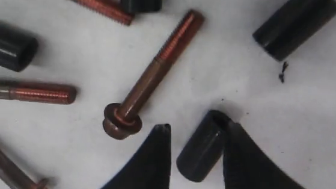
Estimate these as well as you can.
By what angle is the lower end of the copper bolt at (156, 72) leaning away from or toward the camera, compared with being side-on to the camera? 26° away from the camera
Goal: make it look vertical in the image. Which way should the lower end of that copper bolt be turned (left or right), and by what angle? Turn it 36° right
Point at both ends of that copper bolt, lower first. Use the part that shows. (110, 136) and (199, 12)
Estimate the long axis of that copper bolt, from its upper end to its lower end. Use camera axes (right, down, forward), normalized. (-0.54, 0.71, 0.45)
